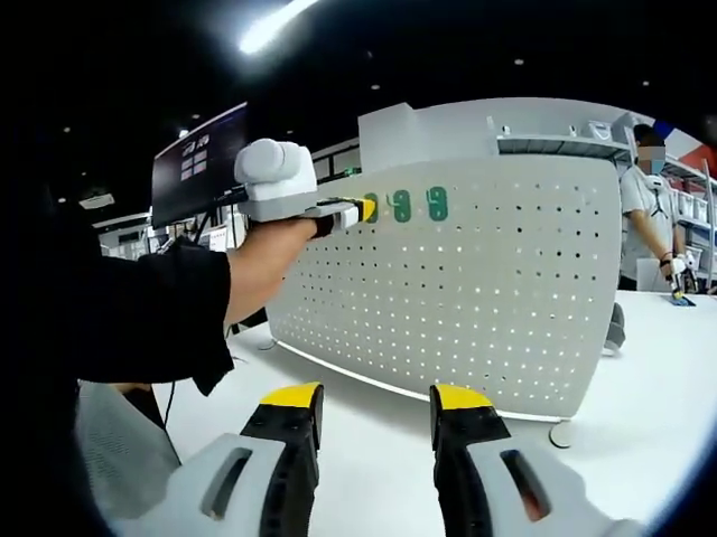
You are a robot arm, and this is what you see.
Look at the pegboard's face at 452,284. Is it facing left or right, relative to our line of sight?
left
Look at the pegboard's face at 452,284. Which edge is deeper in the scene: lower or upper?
lower
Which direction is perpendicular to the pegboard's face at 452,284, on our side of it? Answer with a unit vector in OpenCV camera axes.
[-0.60, 0.20, -0.77]
